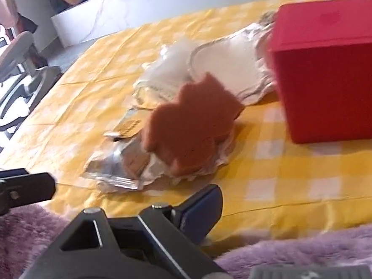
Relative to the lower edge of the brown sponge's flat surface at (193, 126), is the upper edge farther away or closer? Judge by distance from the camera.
Farther away.
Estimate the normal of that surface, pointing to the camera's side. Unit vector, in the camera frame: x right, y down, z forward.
(0.34, -0.36, -0.87)
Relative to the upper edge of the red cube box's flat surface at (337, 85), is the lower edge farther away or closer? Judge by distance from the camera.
Farther away.
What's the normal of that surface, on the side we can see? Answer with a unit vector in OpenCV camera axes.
(-0.30, 0.70, -0.65)
